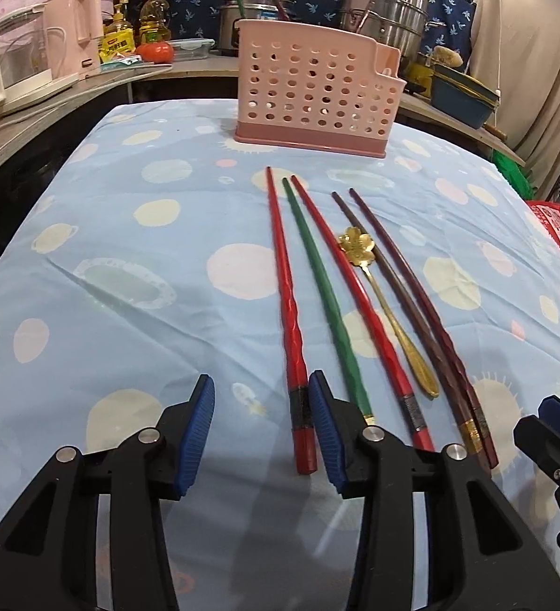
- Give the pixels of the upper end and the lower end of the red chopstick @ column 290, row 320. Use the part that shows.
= column 267, row 166 and column 307, row 474
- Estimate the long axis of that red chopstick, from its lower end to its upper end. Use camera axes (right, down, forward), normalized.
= [-0.09, -0.82, 0.57]
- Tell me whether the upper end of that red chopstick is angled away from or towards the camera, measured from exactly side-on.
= away
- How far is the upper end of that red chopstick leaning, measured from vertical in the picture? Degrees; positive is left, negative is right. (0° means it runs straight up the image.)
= 7
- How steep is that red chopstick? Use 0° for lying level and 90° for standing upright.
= 0 degrees
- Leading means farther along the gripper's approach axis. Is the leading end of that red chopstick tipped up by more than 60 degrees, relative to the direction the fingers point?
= nope
